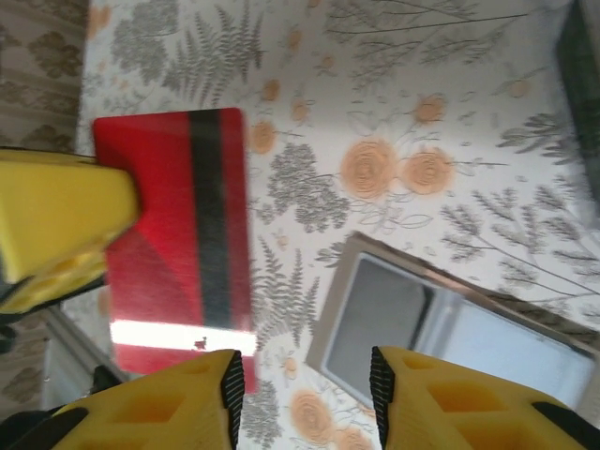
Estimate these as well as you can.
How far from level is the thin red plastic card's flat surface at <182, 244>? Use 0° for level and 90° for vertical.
25°
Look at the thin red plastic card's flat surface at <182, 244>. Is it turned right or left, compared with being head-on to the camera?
Left
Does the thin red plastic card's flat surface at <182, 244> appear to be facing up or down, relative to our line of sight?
Down
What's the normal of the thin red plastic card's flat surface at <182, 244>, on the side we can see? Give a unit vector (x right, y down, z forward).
(-0.27, 0.18, -0.95)
